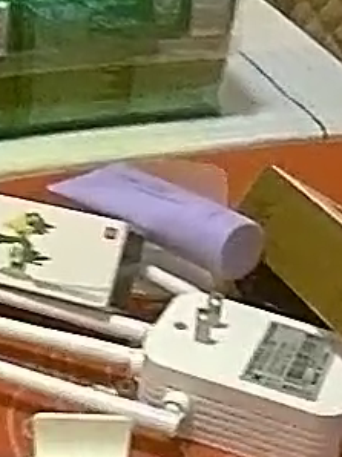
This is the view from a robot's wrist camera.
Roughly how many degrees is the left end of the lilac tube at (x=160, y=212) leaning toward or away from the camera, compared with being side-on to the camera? Away by 44 degrees.
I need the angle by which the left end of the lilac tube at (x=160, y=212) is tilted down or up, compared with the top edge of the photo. Up by 24 degrees.
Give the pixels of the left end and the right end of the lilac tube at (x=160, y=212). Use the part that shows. (x=59, y=168) and (x=259, y=258)
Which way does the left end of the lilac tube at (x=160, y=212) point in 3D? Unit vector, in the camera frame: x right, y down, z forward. (-0.66, -0.31, 0.68)
